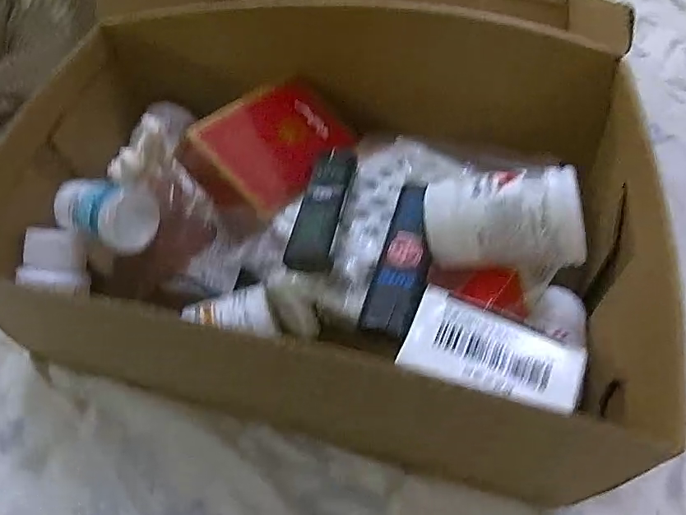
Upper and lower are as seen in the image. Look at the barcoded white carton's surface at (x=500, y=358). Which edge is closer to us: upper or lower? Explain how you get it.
Normal (right, down, forward): (-0.07, -0.57, -0.82)
Result: Lower.
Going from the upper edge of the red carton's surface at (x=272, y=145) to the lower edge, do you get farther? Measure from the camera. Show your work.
Normal (right, down, forward): (0.58, -0.31, -0.75)
Result: No.
